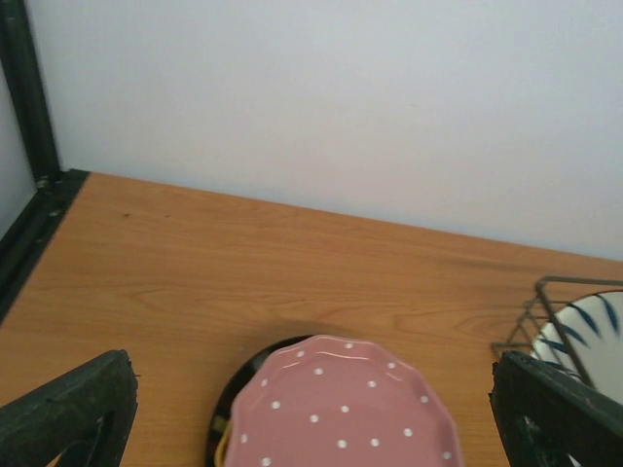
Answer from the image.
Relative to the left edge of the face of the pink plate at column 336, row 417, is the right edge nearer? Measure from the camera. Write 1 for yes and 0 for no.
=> 0
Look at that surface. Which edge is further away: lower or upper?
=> upper
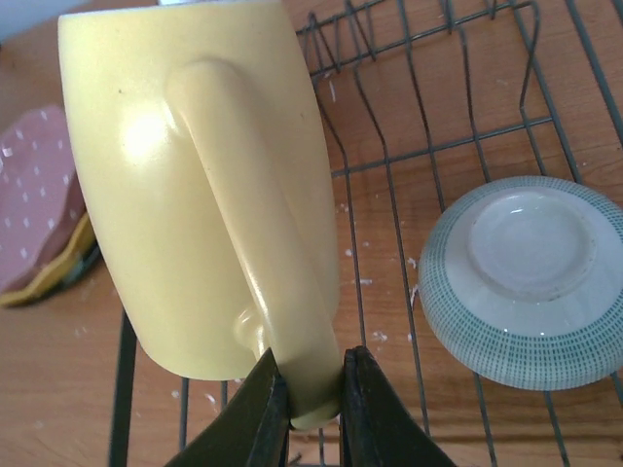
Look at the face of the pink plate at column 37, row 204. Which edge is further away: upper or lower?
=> upper
